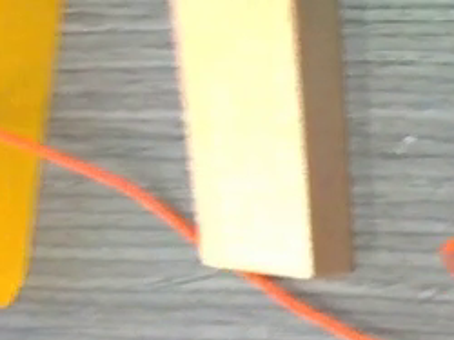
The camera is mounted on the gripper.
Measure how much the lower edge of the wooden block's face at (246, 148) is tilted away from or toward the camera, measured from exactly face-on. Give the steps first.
Normal (right, down, forward): [-0.67, 0.02, -0.74]
Result: 0°
